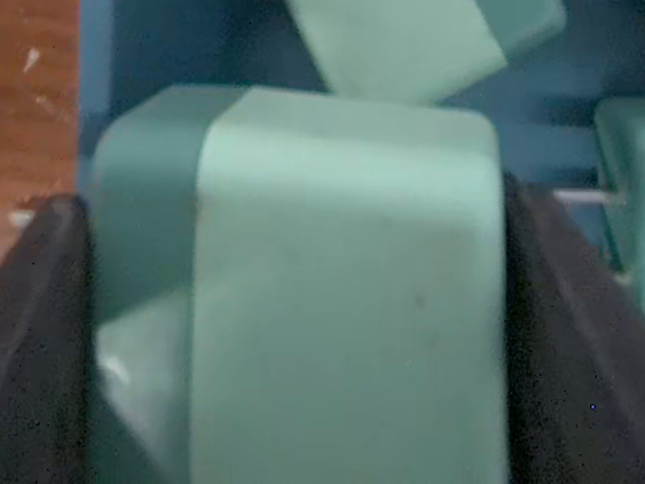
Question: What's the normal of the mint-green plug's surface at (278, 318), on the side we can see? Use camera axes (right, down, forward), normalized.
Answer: [-0.05, 0.28, -0.96]

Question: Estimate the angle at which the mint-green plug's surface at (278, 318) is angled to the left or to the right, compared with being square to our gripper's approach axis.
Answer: To the left by 8°.

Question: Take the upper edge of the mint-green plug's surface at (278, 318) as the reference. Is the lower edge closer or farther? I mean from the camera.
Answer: Farther.

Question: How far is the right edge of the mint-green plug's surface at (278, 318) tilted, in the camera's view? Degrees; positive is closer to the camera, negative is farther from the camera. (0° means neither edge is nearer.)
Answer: 6

